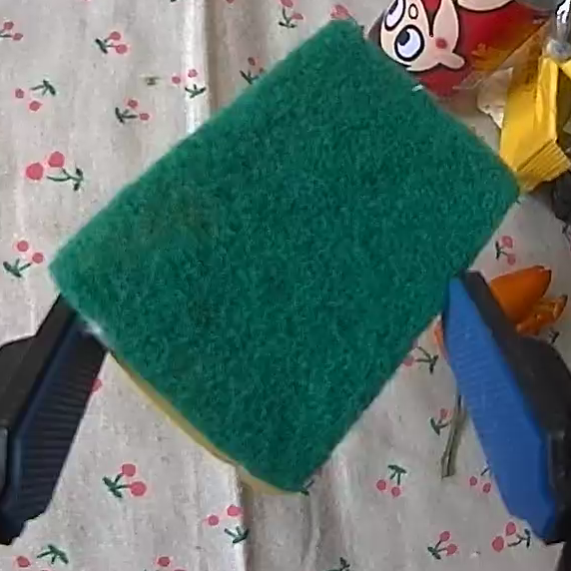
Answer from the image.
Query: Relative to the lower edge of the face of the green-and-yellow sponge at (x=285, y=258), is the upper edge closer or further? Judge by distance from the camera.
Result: Further.
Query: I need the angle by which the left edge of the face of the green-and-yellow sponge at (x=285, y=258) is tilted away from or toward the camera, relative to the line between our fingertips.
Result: 15 deg toward.
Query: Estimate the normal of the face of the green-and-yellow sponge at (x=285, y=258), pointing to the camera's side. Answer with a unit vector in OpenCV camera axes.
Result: (0.29, -0.24, -0.93)
